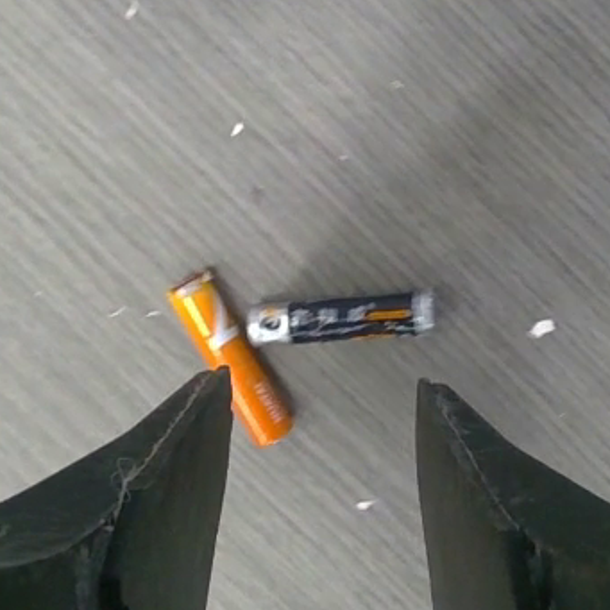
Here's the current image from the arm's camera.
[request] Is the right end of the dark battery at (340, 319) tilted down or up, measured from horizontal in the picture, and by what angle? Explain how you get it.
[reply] Ends: right (435, 310); left (246, 328)
Result: up by 5 deg
